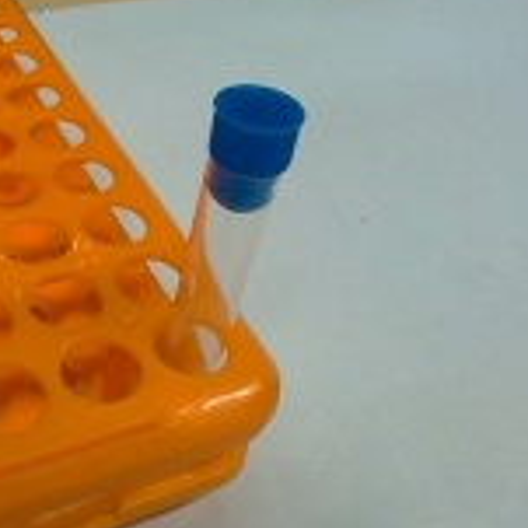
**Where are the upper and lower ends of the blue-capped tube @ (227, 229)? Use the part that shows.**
(265, 86) and (189, 371)

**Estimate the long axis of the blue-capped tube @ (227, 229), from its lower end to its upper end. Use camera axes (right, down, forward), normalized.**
(0.22, -0.67, -0.71)

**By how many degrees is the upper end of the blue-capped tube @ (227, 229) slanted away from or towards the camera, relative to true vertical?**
4 deg towards the camera

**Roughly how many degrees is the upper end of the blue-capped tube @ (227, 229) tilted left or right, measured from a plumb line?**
0 deg

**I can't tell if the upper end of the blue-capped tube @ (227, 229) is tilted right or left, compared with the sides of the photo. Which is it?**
right

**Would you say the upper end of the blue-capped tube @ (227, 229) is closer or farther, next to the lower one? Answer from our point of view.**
closer

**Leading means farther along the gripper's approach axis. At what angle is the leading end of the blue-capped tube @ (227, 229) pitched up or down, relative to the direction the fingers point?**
63 deg down

